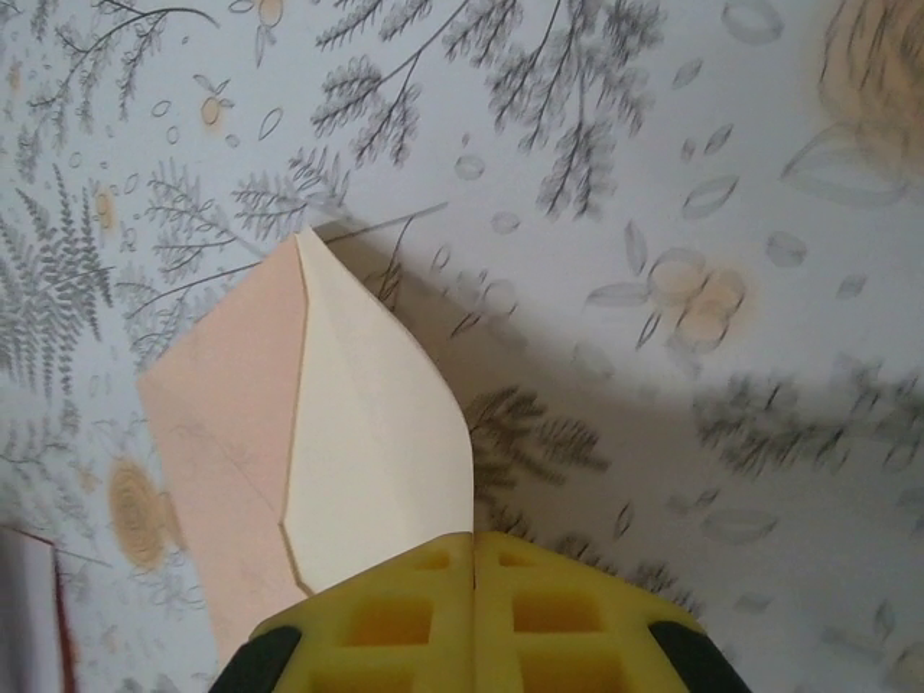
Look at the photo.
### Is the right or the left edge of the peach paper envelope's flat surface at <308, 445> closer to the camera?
The right edge.

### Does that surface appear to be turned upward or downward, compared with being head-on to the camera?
Downward.

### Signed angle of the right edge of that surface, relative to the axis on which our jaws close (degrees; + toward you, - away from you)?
34

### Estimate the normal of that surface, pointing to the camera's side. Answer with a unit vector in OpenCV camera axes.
(-0.57, 0.09, -0.82)

